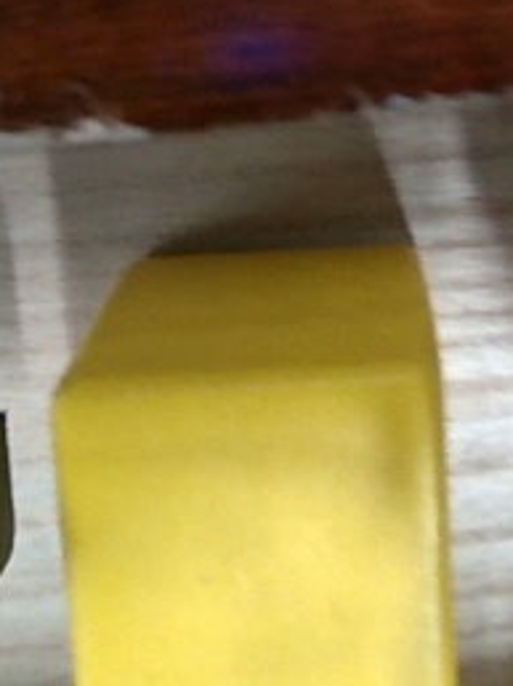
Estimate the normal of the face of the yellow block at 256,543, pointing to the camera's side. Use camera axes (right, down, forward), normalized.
[-0.09, 0.30, -0.95]

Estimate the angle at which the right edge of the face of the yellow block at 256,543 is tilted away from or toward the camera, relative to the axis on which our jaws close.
away from the camera by 1 degree

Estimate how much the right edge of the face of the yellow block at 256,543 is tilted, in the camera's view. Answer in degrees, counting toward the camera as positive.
6

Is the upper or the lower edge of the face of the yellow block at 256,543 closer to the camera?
the upper edge

